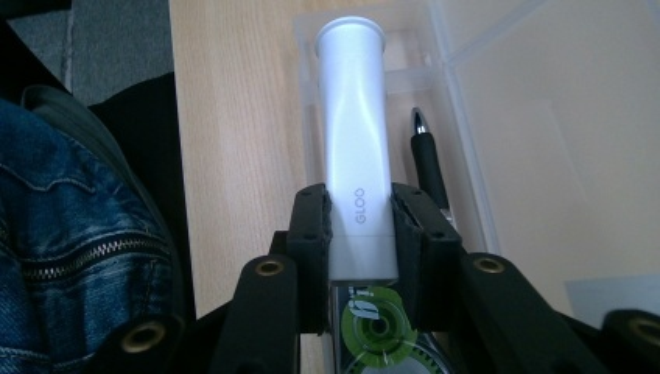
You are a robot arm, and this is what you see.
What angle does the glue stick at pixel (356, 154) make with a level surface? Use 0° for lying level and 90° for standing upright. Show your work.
Ends: lower (363, 283); upper (347, 17)
Axis, upper to lower (right, down, forward): [0.03, 0.97, -0.26]
Up: [-0.06, -0.28, -0.96]
Result: 2 deg.
